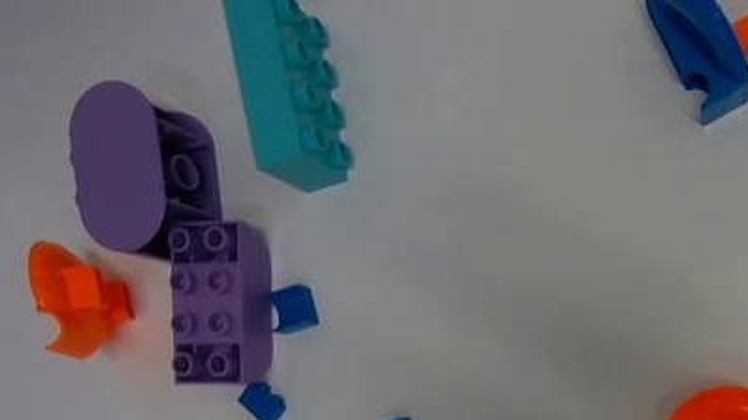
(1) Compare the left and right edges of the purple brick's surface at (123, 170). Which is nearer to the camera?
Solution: Right.
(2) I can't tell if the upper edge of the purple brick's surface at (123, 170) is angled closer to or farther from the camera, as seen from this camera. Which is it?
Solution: Farther.
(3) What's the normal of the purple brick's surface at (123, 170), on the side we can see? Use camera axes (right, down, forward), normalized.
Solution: x=-0.46, y=-0.23, z=-0.86
